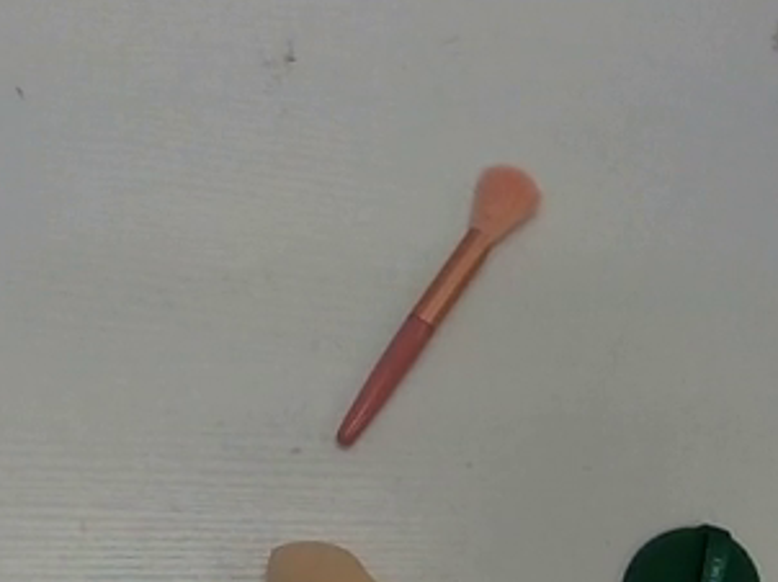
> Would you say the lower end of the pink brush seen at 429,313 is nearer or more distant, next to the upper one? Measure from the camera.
Nearer
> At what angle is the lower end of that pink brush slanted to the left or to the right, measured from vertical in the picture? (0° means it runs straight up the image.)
Left by 34 deg
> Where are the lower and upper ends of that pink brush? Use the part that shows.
340,443 and 524,173
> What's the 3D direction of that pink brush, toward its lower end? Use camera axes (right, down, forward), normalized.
x=-0.53, y=0.75, z=-0.39
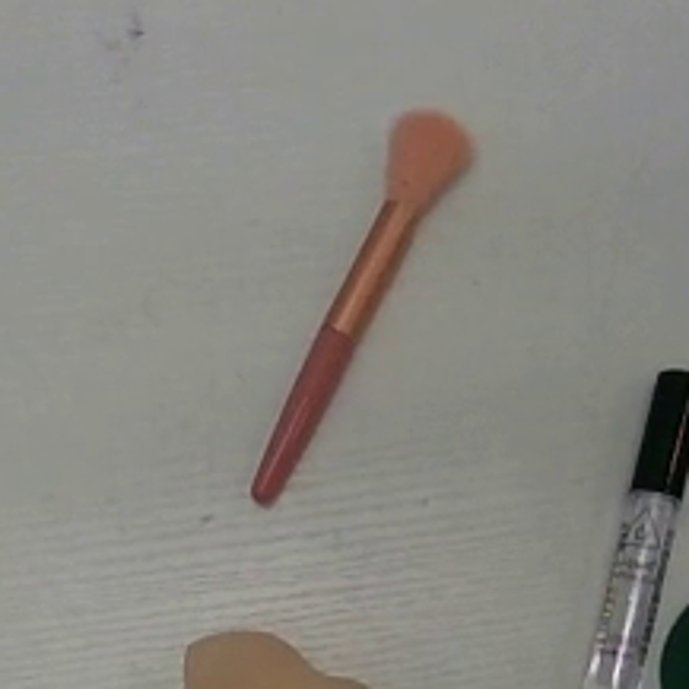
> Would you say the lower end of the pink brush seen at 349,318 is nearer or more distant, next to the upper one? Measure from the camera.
Nearer
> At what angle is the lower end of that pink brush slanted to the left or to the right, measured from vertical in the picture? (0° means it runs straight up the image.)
Left by 27 deg
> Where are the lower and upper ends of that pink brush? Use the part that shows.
257,502 and 449,117
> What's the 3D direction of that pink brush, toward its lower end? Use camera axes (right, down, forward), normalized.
x=-0.43, y=0.86, z=-0.28
